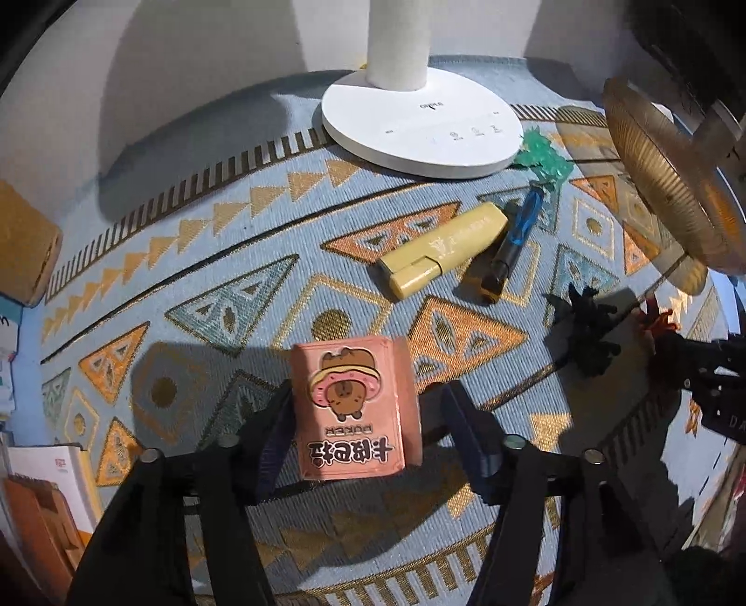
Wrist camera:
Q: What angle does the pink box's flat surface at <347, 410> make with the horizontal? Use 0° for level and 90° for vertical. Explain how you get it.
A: Normal (right, down, forward): x=-0.03, y=-0.28, z=-0.96
Up: x=0.01, y=-0.34, z=-0.94
Result: 5°.
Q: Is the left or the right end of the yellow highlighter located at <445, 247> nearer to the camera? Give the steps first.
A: Ends: right <504, 213>; left <387, 282>
Axis, left to right (right, down, forward): x=0.83, y=-0.52, z=0.19
Result: Left.
